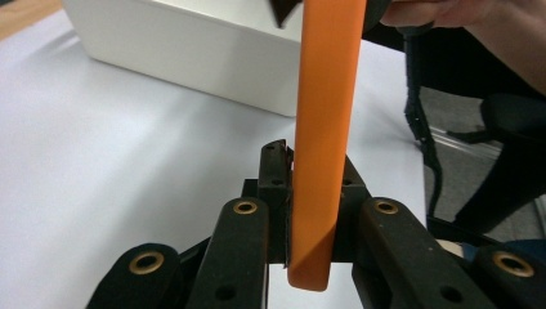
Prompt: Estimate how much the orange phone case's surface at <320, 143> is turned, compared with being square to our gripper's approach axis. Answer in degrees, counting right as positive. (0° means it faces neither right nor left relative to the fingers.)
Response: -8

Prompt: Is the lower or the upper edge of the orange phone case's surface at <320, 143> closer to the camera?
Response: Upper

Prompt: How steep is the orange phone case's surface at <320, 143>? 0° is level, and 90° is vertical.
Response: 59 degrees

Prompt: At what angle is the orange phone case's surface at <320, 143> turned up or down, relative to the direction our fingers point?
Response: Down by 2 degrees

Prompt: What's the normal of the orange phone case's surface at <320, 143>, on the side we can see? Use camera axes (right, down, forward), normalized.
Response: (-0.13, 0.33, -0.94)

